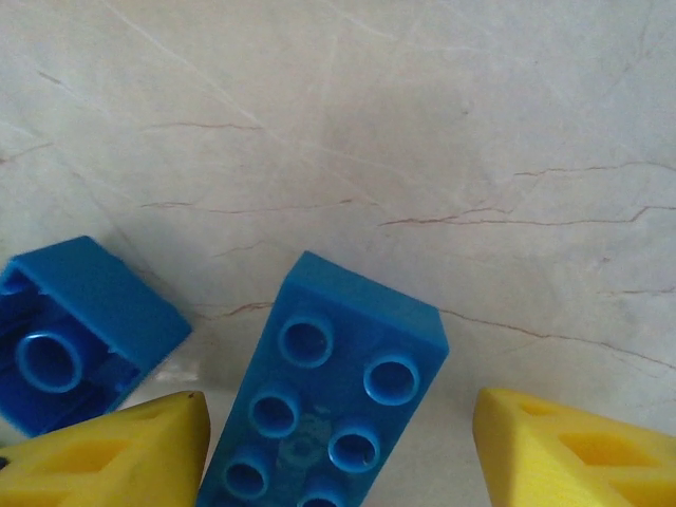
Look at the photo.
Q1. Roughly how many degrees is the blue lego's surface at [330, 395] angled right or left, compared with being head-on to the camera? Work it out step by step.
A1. Normal (right, down, forward): x=-0.10, y=0.23, z=-0.97
Result: 8 degrees left

